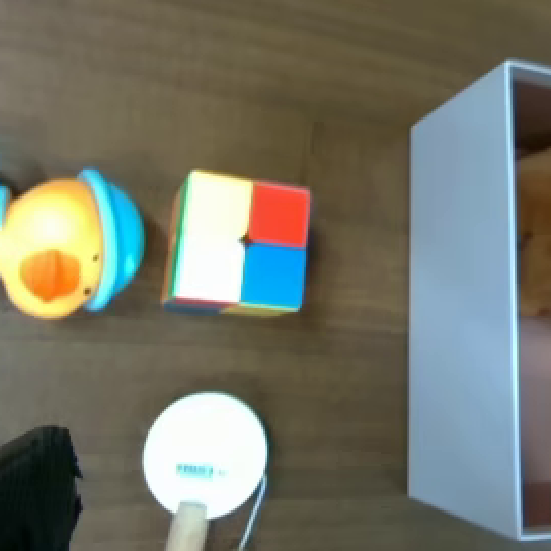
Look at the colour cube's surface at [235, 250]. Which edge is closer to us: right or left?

Left.

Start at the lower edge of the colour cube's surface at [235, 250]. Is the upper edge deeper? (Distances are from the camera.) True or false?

True.

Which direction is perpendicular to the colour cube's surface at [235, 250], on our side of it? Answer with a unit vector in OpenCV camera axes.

[0.24, -0.11, -0.96]

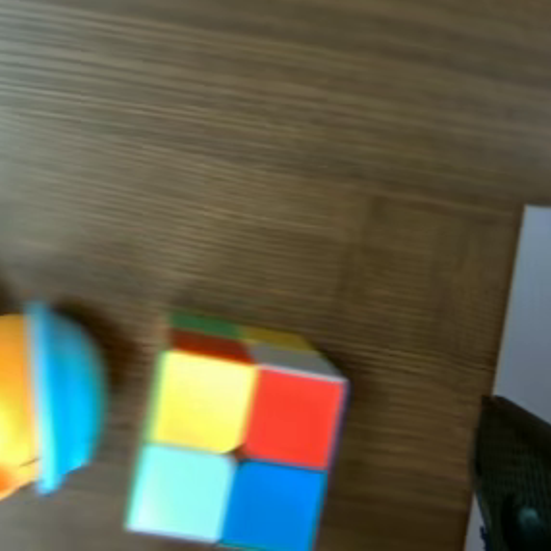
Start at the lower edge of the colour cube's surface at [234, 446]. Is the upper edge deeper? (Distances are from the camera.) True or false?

False.

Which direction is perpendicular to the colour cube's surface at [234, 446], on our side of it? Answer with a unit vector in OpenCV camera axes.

[0.18, 0.14, -0.97]

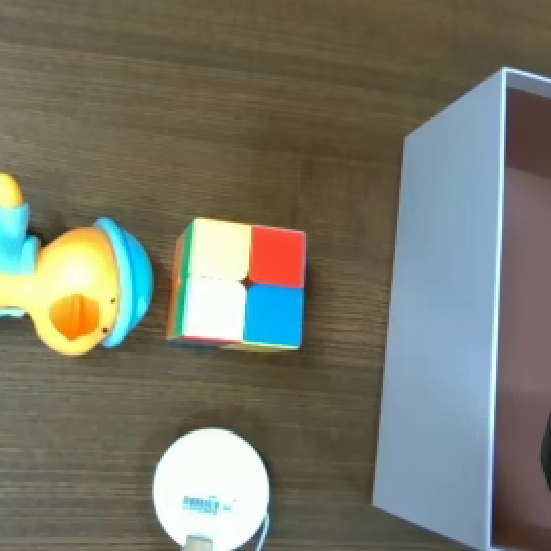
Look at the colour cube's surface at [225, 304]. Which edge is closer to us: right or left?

Left.

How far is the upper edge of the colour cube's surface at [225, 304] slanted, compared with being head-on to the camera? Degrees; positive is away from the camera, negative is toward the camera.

6

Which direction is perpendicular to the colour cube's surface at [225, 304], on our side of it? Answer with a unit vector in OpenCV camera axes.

[0.28, -0.15, -0.95]

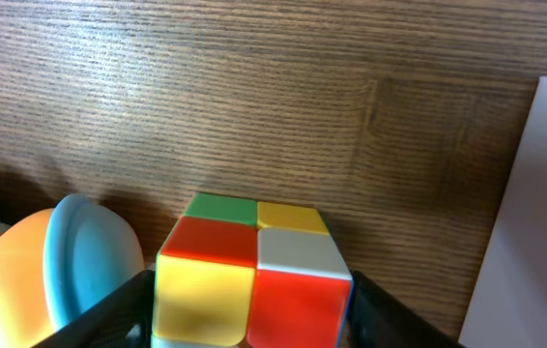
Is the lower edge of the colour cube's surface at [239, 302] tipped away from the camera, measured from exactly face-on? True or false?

True.

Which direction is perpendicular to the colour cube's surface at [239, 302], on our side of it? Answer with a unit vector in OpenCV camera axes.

[0.06, 0.21, -0.98]

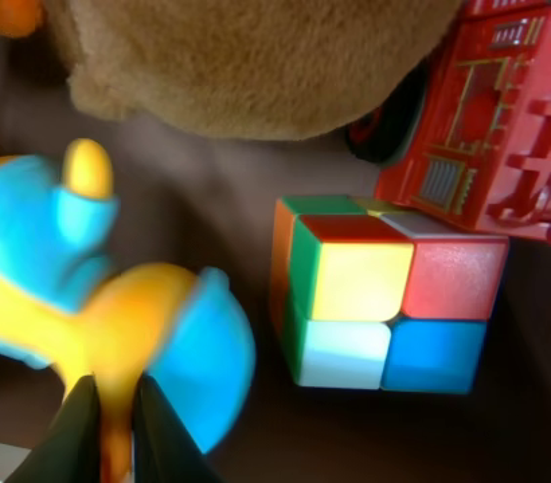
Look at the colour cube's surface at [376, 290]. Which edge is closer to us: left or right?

Left.

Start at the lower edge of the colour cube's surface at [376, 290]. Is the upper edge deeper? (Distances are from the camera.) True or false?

False.

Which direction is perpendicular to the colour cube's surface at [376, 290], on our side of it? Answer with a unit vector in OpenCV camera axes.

[0.19, 0.35, -0.92]

